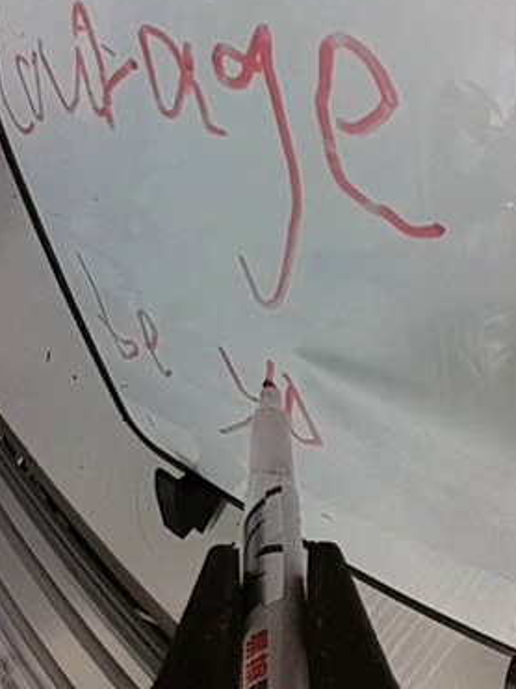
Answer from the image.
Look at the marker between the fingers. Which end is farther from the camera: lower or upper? the upper end
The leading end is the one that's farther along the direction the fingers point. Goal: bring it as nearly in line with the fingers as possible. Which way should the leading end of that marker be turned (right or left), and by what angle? 0 degrees
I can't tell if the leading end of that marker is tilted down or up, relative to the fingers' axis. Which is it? down
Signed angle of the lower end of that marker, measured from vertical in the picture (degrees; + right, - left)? 0
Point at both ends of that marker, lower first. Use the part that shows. (275,688) and (273,381)
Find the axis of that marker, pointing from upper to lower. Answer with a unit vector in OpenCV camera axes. (-0.02, 0.46, -0.89)
